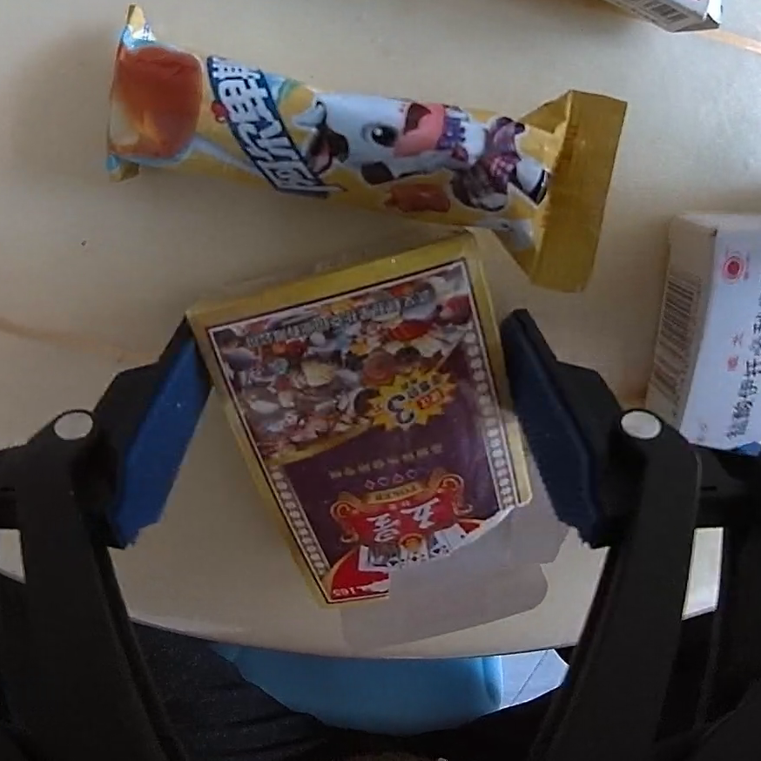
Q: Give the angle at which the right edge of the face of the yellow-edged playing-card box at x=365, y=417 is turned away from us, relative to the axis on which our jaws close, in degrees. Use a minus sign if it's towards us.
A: -1
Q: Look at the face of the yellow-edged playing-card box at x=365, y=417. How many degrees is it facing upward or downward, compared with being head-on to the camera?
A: down by 28°
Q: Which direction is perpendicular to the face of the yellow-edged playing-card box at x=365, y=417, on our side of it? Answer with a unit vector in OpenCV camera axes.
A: x=0.04, y=0.41, z=-0.91
